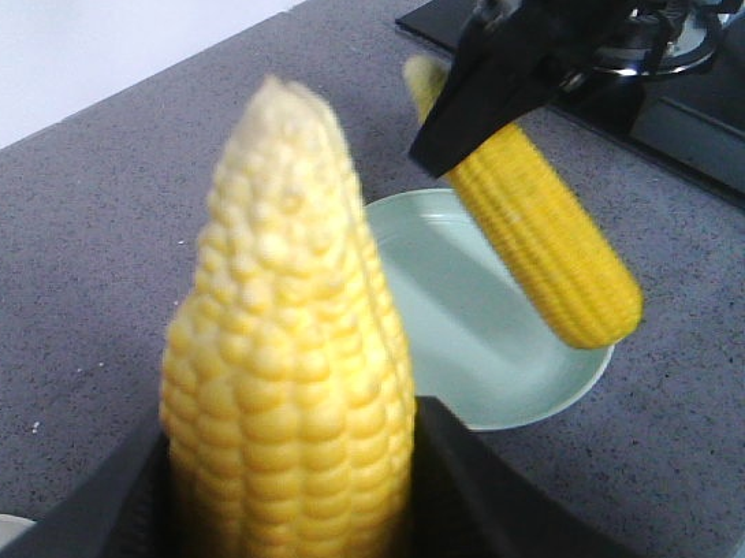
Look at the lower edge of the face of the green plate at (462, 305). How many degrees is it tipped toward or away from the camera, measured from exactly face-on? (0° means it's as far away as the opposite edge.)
Toward by 37°.
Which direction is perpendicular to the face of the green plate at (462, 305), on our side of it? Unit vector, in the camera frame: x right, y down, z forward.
x=0.05, y=-0.63, z=-0.78
